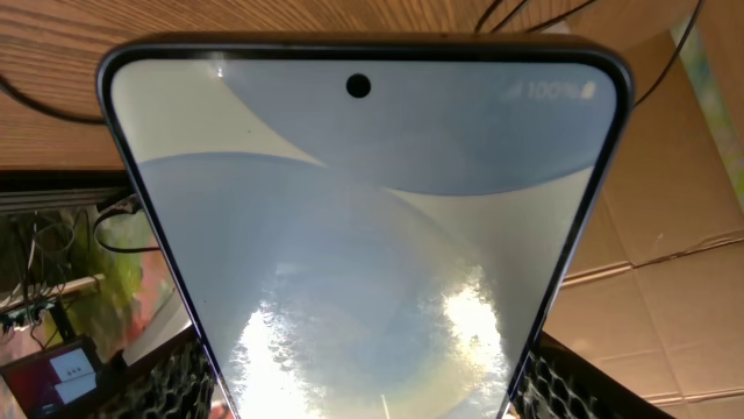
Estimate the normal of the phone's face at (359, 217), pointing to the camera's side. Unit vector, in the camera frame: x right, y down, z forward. (-0.02, 0.54, -0.84)
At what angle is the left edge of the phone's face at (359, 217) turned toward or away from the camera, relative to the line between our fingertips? 1° away
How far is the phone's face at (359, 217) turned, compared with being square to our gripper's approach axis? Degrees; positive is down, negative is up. 7
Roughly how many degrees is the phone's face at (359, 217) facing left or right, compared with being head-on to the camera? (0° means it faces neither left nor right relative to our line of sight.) 3° left
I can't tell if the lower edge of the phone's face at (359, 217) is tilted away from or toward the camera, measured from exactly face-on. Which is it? Away
